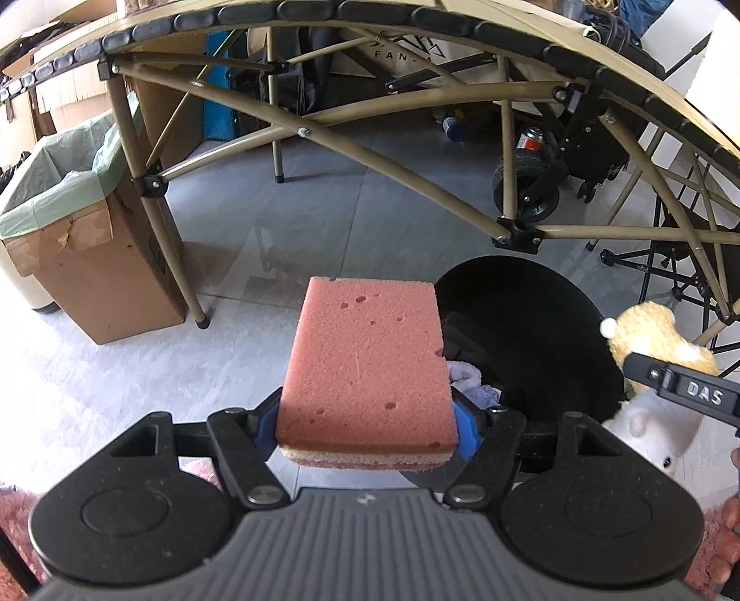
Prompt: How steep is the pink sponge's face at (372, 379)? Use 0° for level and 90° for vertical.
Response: 16 deg.

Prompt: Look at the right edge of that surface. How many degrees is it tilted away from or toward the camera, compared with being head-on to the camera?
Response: 3 deg away.

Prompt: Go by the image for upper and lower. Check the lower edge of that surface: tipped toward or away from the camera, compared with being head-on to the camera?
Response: Toward.

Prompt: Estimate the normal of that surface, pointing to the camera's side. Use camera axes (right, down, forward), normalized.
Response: (0.04, -0.77, -0.64)

